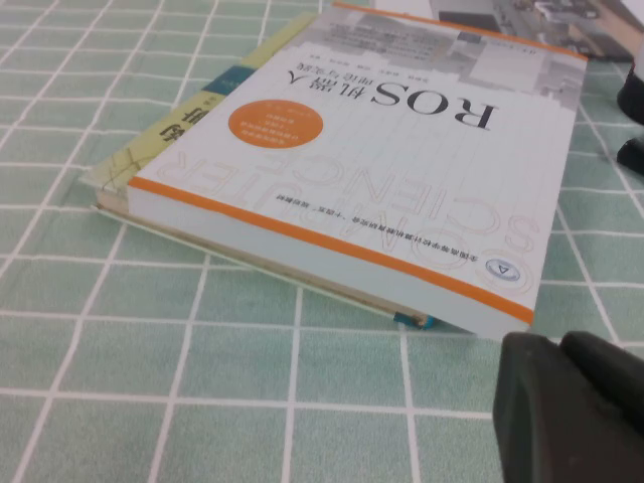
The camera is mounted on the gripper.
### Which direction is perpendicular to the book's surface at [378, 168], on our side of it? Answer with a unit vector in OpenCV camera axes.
[0.06, -0.74, -0.67]

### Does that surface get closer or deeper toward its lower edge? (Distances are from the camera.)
Closer

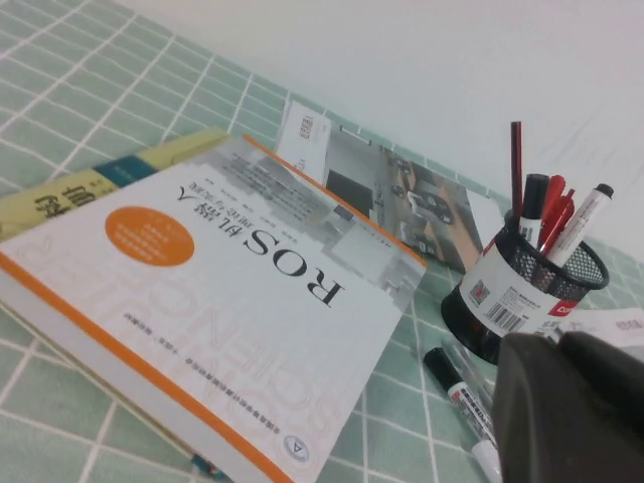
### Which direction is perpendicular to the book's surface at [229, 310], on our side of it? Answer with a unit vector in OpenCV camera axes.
[0.47, -0.72, -0.51]

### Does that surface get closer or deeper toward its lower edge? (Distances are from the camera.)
Closer

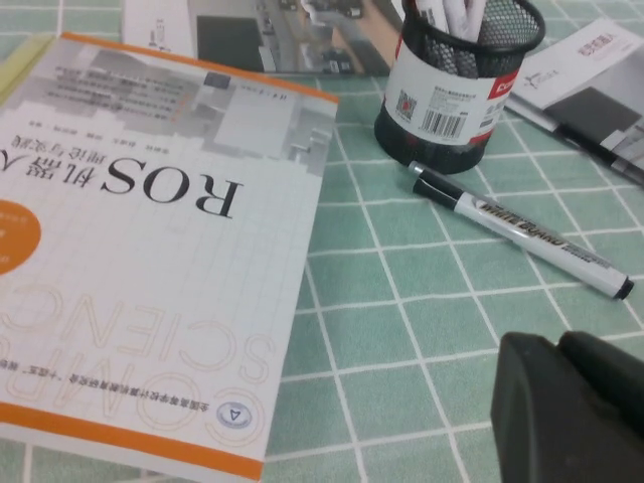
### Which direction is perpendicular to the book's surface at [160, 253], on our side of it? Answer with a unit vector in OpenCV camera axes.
[0.18, -0.65, -0.74]

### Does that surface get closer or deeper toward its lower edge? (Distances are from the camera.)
Closer

